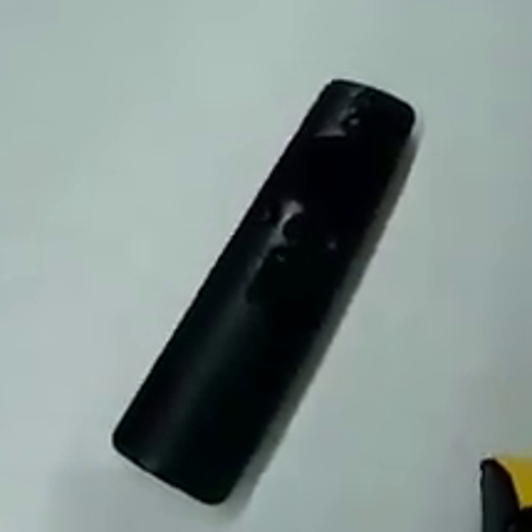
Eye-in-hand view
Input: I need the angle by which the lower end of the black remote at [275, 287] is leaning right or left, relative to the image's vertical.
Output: left by 28°
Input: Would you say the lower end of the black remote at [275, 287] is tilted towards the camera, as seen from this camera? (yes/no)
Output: yes
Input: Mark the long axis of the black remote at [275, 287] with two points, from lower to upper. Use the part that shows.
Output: [165, 481] and [378, 88]
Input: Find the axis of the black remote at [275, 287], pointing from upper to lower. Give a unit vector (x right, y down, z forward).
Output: x=-0.46, y=0.83, z=-0.33
